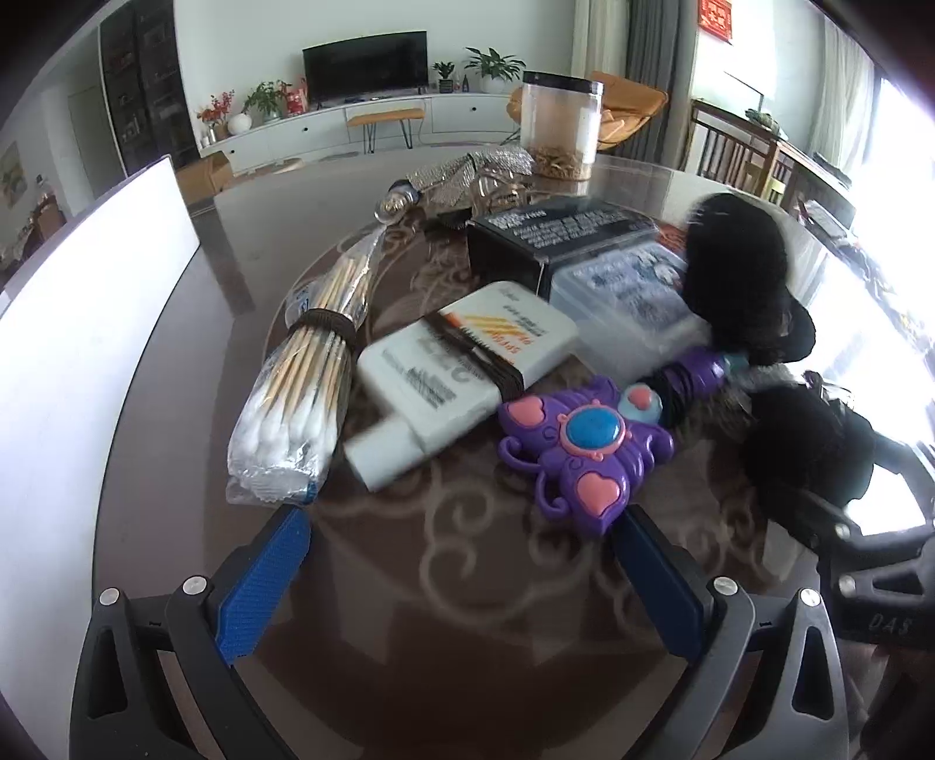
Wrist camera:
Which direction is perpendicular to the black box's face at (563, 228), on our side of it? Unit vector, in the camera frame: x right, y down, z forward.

[-0.01, -0.64, -0.77]

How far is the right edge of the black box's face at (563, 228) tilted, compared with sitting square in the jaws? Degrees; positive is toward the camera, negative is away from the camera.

3

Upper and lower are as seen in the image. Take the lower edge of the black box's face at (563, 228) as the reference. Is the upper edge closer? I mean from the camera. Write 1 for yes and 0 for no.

0

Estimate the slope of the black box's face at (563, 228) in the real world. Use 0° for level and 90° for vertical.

3 degrees.

